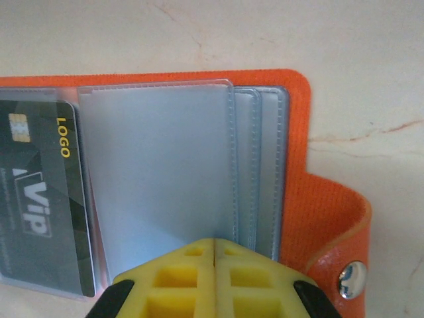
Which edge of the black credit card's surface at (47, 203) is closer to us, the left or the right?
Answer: the right edge
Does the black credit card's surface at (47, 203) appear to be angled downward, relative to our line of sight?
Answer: yes
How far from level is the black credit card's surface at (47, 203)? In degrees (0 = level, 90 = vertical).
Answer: 7 deg
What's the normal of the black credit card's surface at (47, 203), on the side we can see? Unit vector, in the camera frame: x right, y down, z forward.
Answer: x=-0.28, y=0.25, z=-0.93
